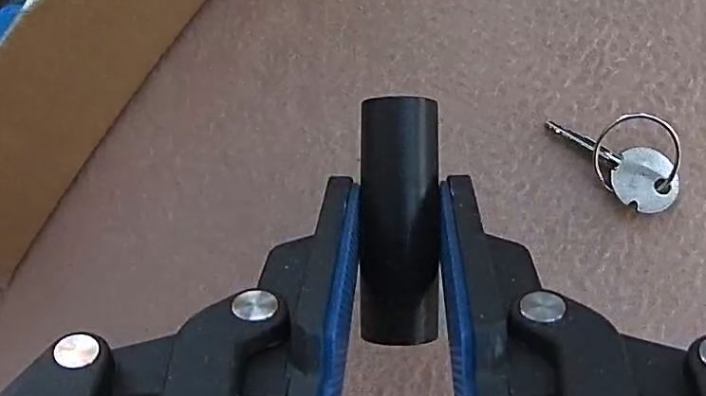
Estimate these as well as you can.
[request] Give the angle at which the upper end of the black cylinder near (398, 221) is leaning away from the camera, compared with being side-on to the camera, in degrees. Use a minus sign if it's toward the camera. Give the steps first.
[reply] Ends: upper (398, 96); lower (398, 346)
Axis, lower to upper (right, down, forward): [0.00, -1.00, -0.08]
Result: -7
